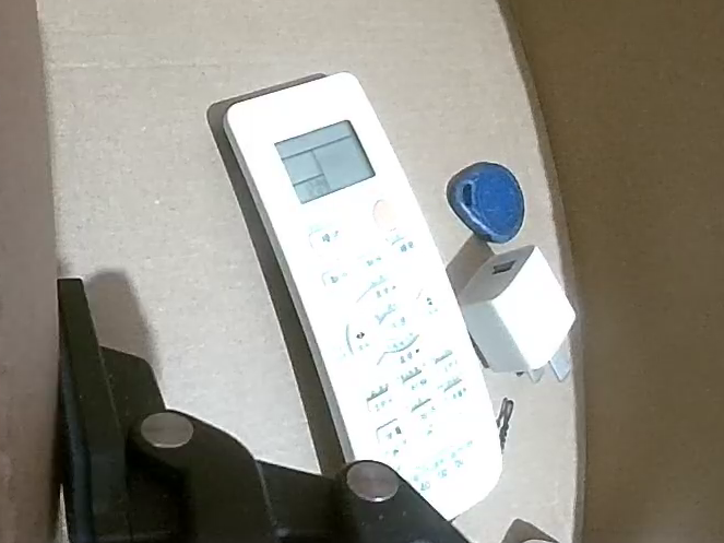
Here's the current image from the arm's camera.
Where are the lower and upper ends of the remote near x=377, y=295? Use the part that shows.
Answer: x=447, y=520 and x=282, y=76
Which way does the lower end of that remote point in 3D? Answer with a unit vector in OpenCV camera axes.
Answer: (0.39, 0.92, -0.03)
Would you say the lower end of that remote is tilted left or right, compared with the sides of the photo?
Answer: Right.
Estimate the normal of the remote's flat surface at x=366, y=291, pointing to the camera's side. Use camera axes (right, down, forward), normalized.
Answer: (0.45, -0.22, -0.86)
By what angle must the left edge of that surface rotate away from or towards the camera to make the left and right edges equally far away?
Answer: Turn it 28 degrees away from the camera.
